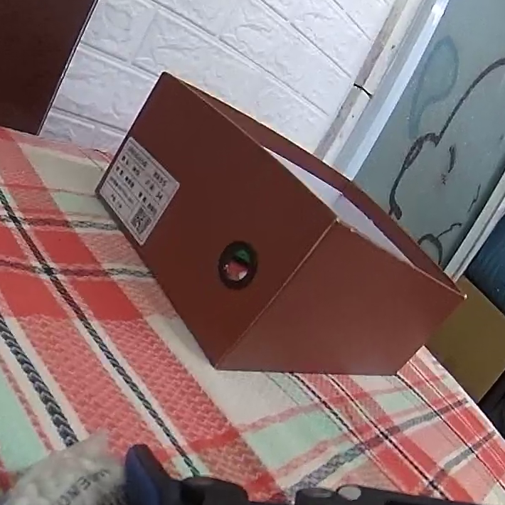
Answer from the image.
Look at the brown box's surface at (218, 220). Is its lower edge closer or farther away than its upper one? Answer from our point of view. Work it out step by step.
Normal (right, down, forward): x=-0.59, y=-0.18, z=-0.79
Result: closer
